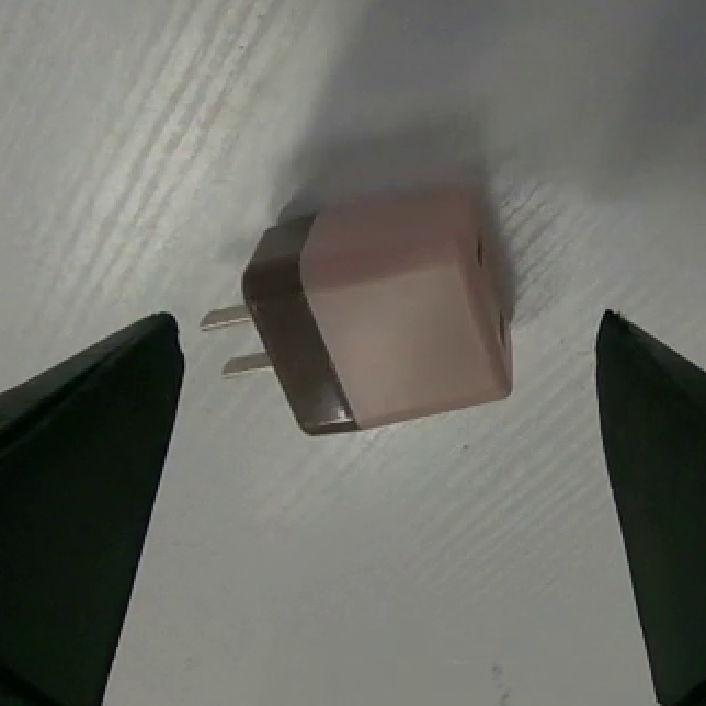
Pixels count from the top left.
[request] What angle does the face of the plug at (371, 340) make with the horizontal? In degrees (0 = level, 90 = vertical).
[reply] 1°
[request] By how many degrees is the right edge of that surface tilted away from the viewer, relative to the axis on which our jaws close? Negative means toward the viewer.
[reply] -4
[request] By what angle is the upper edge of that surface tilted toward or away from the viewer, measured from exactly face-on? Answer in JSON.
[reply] {"direction": "toward", "degrees": 33}
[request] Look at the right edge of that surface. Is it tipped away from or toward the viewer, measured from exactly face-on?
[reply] Toward
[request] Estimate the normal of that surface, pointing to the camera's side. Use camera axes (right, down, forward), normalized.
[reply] (-0.15, 0.56, -0.82)
